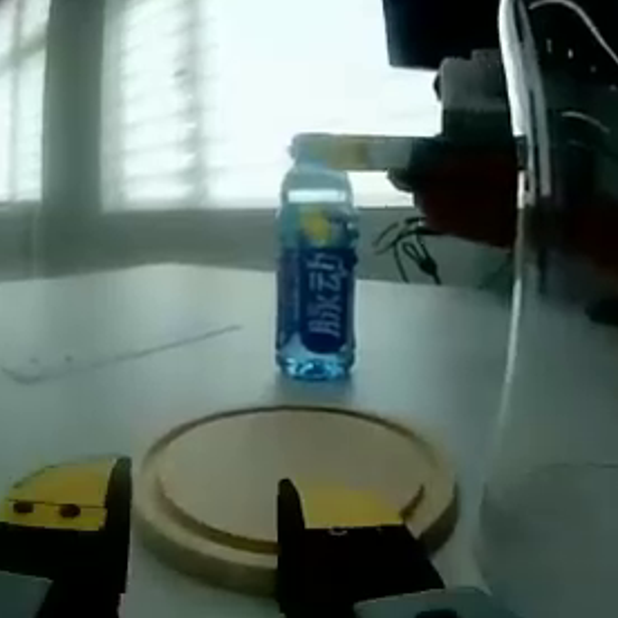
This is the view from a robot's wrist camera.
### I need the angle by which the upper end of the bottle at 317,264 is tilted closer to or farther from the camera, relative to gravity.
1° closer

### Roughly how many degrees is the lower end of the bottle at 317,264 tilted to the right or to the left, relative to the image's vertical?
2° left

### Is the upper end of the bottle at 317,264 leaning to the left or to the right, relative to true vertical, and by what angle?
2° right

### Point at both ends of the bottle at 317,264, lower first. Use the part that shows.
311,379 and 318,148

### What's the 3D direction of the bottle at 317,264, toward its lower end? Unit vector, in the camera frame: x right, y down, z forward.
x=-0.04, y=0.98, z=0.22

